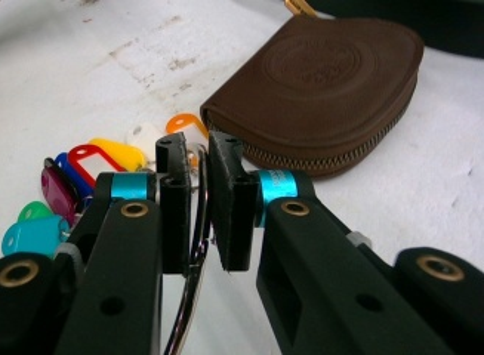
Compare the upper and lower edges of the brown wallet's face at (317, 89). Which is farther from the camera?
upper
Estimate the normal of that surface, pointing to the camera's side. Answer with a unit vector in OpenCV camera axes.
x=-0.10, y=-0.60, z=-0.79
